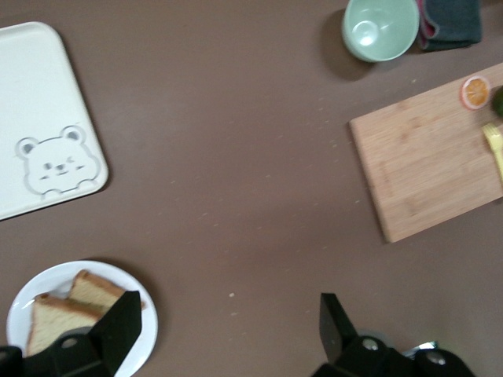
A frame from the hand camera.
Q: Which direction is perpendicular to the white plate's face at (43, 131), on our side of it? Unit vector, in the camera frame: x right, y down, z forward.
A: [0.10, 0.12, -0.99]
